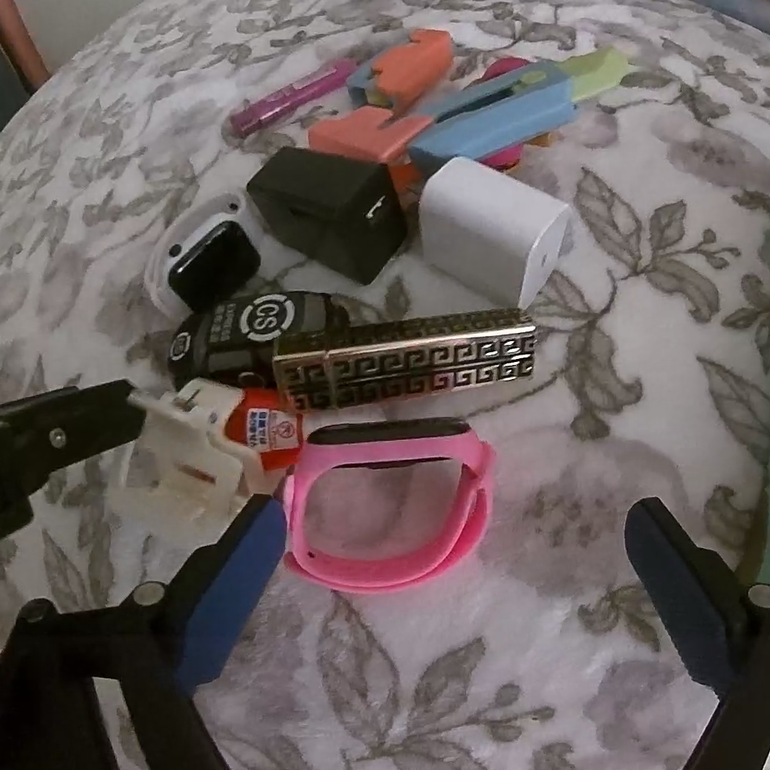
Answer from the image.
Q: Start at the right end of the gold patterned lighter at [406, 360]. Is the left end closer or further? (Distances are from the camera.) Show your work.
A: Ends: left [275, 383]; right [537, 338]
Axis, right to left (right, down, forward): (-0.98, 0.18, -0.08)
Result: closer
